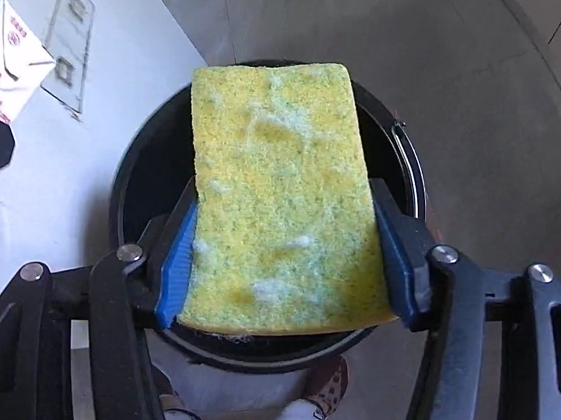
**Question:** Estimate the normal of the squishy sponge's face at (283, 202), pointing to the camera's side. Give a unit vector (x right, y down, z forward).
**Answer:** (-0.05, -0.34, -0.94)

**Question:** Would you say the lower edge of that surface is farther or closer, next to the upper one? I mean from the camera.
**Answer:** Closer

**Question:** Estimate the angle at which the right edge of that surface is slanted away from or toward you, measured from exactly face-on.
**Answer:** Toward by 2°

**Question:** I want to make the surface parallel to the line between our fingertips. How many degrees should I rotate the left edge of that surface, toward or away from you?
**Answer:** Turn it toward me by 3°

